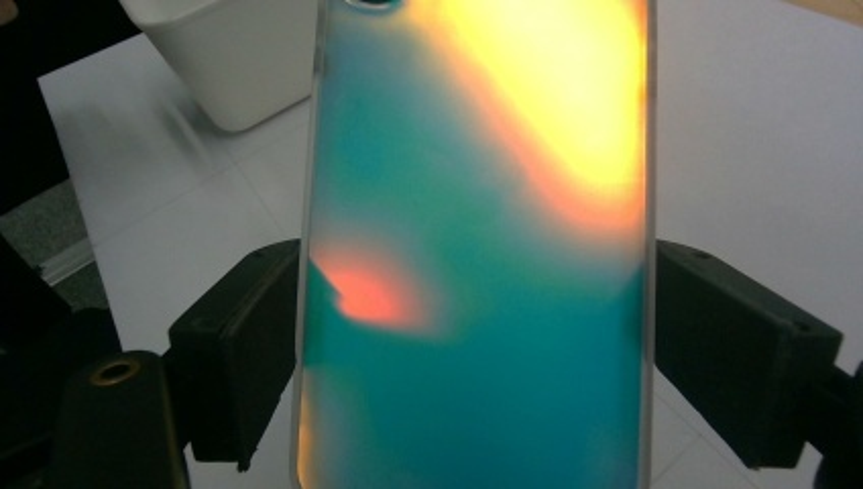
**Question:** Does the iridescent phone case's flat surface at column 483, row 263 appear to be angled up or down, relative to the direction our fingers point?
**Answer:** up

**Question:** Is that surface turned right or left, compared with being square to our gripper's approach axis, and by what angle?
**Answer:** 0 deg

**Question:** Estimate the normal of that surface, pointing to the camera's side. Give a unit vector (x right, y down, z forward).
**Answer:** x=0.01, y=-0.03, z=-1.00

